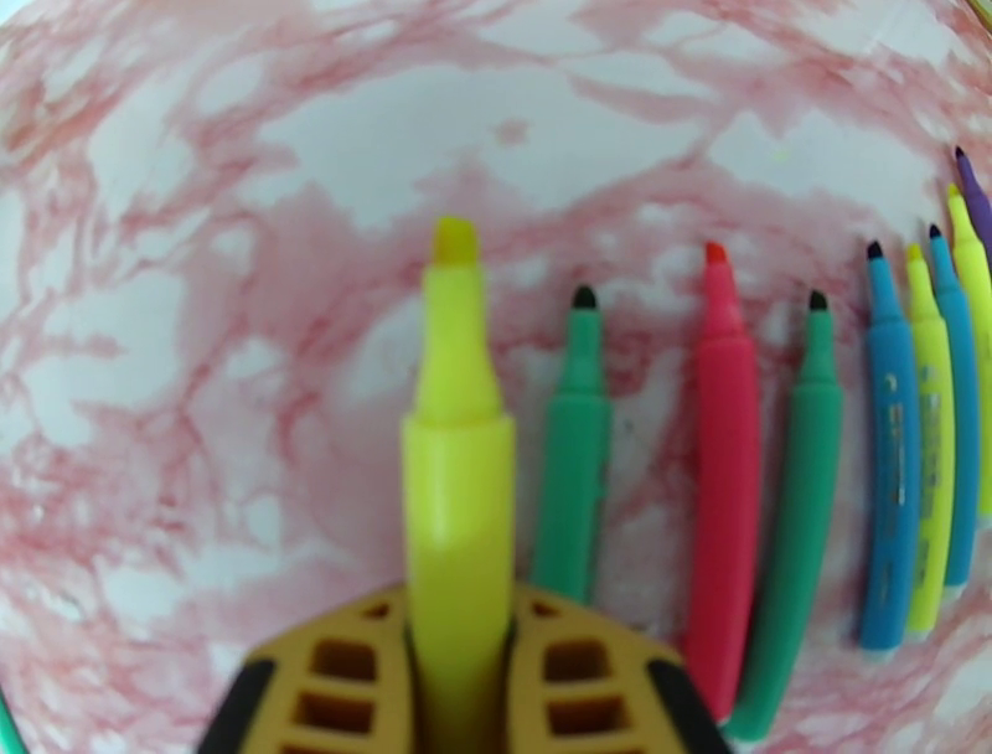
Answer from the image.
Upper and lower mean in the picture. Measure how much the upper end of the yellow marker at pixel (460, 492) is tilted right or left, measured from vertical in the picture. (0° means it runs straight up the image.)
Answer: 1 deg left.
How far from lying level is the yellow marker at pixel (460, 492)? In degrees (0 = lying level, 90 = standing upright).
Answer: 4 deg.
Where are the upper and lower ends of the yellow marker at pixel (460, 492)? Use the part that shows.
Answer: (457, 218) and (464, 753)
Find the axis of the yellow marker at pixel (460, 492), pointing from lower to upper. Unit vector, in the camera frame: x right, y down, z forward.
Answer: [-0.02, -1.00, 0.09]
